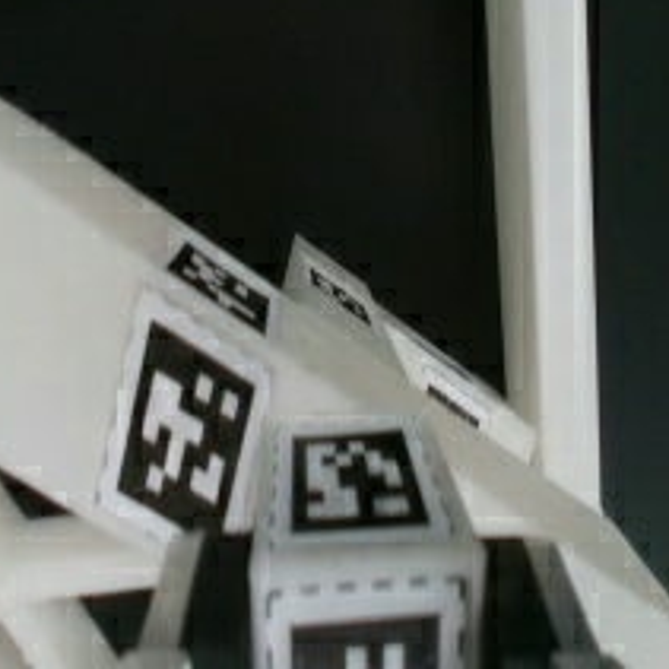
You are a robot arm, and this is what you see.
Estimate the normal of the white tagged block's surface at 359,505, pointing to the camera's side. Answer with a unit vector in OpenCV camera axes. (0.00, -0.94, -0.34)
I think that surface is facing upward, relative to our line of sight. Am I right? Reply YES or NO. YES
